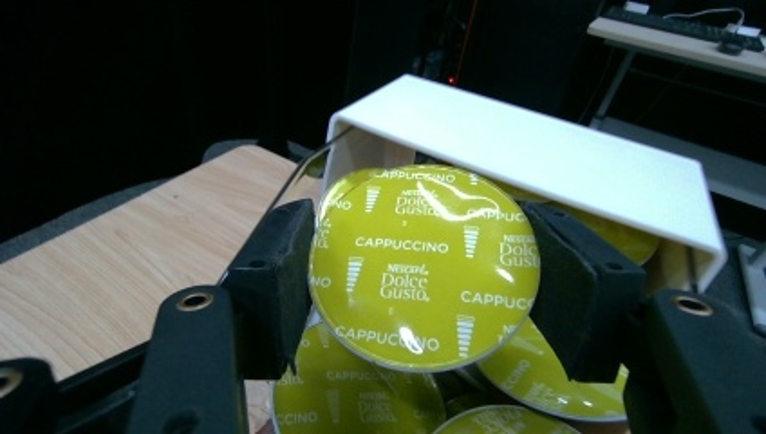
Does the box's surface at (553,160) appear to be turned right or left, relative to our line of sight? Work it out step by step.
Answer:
Normal (right, down, forward): [0.11, -0.77, -0.62]
Result: right
